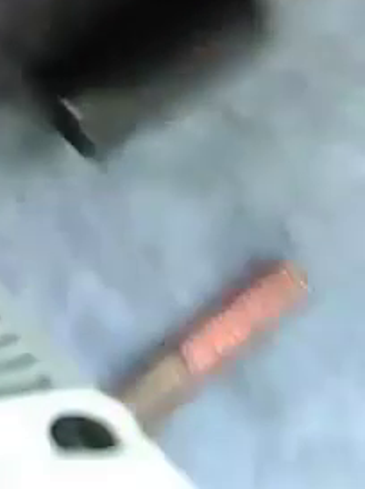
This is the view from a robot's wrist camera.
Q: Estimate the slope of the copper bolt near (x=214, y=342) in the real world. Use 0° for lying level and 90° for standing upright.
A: 3 degrees
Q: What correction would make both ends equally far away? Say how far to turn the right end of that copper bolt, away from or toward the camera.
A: turn it 3 degrees toward the camera
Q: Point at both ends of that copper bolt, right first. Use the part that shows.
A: (x=299, y=269) and (x=130, y=412)
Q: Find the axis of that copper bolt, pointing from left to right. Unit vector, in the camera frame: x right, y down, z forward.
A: (0.73, -0.68, 0.11)
